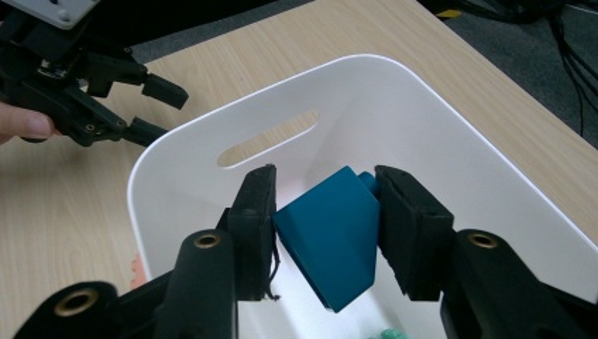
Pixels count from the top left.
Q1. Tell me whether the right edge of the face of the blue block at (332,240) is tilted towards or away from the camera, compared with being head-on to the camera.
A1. away from the camera

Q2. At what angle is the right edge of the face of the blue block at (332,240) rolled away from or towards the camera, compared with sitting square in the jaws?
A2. away from the camera by 7 deg

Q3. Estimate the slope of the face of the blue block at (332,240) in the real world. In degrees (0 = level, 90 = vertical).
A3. 20 deg

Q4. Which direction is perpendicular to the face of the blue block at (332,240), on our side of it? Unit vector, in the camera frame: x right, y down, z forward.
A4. (0.12, -0.15, -0.98)

